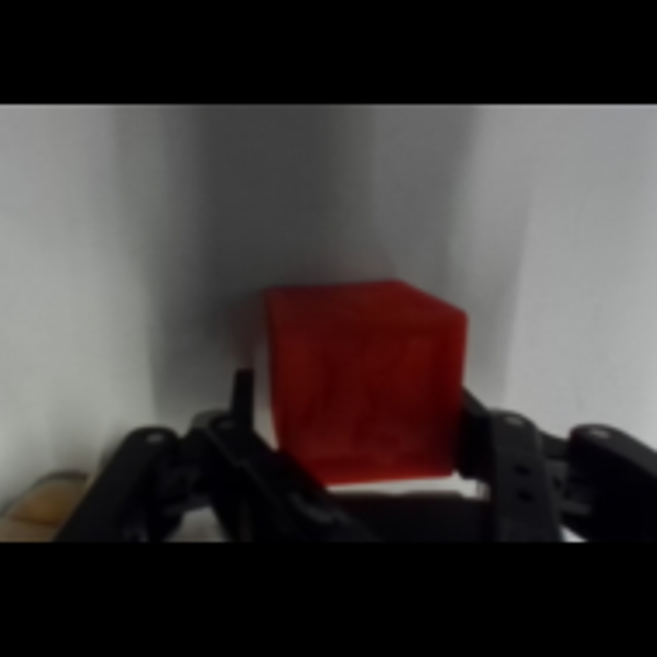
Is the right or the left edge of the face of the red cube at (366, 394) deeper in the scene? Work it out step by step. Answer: Normal (right, down, forward): x=0.19, y=0.23, z=-0.95
Result: The right edge
